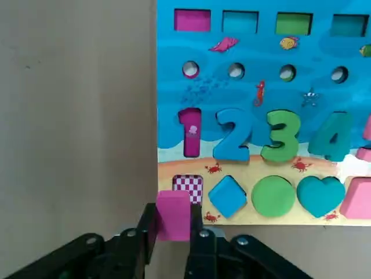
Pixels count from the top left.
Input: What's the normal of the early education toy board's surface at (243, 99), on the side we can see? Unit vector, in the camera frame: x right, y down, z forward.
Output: x=0.01, y=0.18, z=-0.98
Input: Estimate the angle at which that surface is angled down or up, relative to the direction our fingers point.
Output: down by 4 deg
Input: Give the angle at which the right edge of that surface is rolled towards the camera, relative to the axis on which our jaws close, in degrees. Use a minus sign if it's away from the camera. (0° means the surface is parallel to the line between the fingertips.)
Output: -2
